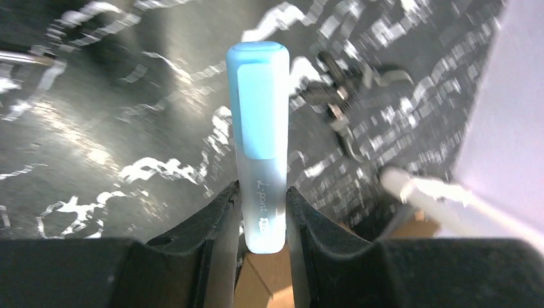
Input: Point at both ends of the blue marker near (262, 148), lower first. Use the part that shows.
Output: (265, 253) and (258, 42)
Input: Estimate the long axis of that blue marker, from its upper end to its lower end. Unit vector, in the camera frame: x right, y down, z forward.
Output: [0.00, 0.81, 0.59]
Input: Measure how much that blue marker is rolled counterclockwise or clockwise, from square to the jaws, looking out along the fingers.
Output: 1° counterclockwise
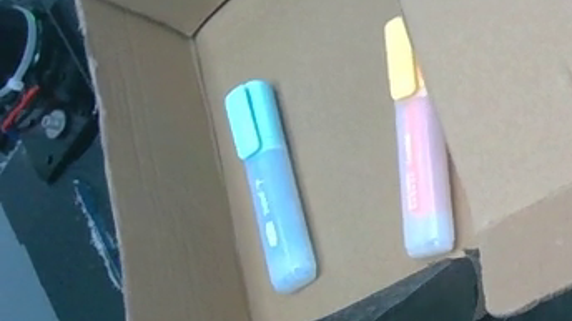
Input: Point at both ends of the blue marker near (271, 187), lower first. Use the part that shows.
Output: (300, 290) and (243, 81)
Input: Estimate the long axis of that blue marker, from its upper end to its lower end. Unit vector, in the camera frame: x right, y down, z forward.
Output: [0.20, 0.86, -0.46]
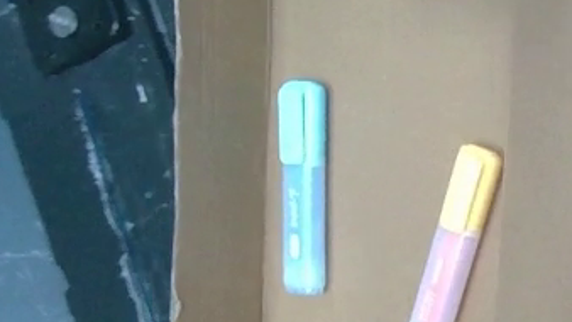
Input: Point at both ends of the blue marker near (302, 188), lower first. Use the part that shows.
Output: (303, 294) and (302, 80)
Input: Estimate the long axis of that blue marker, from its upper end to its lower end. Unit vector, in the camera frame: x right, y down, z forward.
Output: [-0.03, 1.00, 0.05]
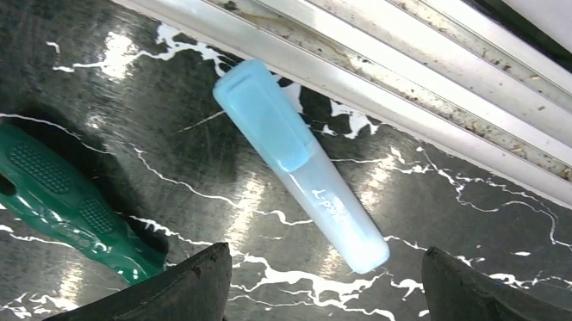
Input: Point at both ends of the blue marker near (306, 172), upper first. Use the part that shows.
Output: (232, 69) and (375, 268)
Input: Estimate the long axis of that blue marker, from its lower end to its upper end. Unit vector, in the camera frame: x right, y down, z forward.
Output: [-0.56, -0.76, -0.32]
